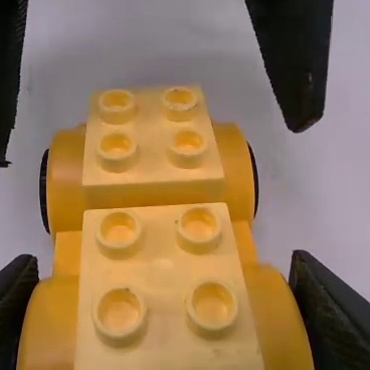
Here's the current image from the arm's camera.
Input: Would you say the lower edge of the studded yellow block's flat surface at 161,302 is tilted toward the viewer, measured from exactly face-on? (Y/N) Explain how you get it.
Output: Normal (right, down, forward): x=0.01, y=-0.63, z=-0.78
Result: Y
